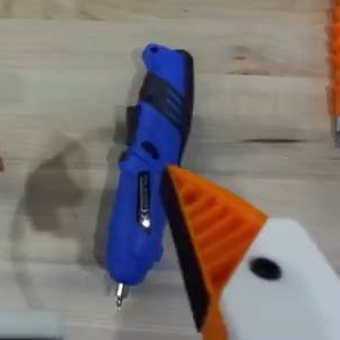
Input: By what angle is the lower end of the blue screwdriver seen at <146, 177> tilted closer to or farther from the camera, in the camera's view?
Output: 3° closer
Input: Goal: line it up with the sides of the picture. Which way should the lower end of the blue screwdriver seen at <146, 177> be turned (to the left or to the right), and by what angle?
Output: turn it 12° right
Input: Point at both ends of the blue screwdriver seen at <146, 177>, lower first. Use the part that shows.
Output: <118, 307> and <175, 46>
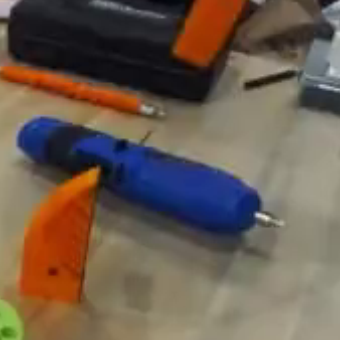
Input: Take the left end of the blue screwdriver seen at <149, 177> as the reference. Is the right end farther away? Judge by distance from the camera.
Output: no
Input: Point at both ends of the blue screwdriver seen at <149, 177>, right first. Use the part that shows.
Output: <280, 230> and <22, 124>
